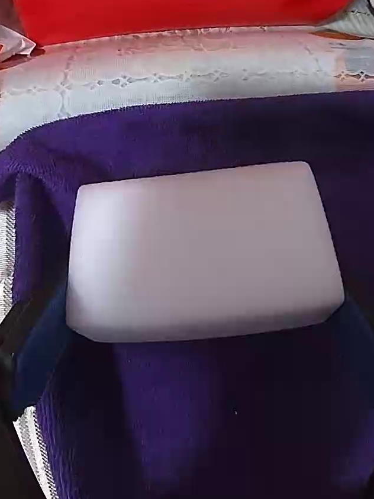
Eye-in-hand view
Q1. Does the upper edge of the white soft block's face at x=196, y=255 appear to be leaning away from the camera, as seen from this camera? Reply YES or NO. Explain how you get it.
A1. Normal (right, down, forward): [-0.12, -0.34, -0.93]
Result: YES

